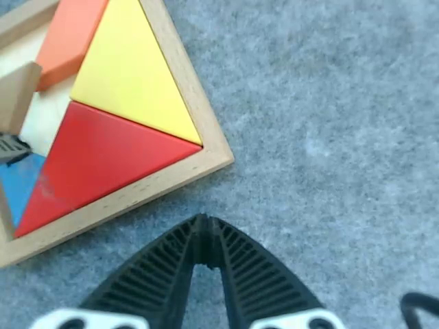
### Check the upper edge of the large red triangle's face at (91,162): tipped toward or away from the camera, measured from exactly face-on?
Away

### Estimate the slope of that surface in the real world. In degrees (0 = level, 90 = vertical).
1°

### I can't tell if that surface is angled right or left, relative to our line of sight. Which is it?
Left

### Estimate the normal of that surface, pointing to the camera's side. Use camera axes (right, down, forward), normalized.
(-0.17, -0.12, -0.98)

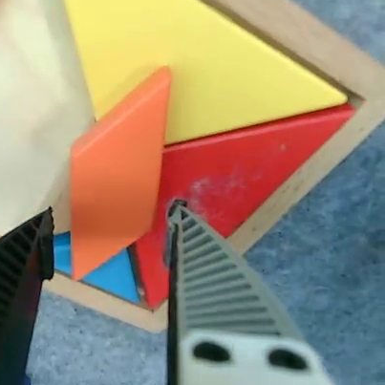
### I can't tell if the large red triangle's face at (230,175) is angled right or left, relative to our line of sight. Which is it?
Right

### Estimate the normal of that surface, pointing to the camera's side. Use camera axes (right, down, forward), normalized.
(0.22, 0.57, -0.79)

